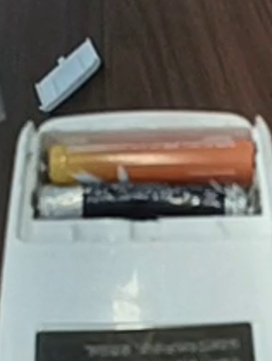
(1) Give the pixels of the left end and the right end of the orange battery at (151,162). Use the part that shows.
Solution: (48,163) and (254,161)
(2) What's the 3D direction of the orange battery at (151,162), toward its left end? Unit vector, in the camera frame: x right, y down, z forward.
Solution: x=-1.00, y=0.01, z=0.04
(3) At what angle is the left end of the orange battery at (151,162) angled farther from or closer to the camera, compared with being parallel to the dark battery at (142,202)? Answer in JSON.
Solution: {"direction": "closer", "degrees": 1}
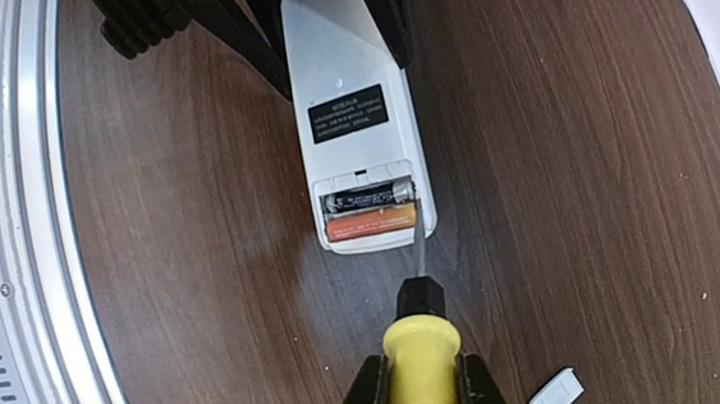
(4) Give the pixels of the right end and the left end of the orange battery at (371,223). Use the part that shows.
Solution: (415,213) and (327,232)
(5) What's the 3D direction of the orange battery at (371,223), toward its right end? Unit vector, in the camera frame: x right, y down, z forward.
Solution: x=0.91, y=-0.22, z=-0.36
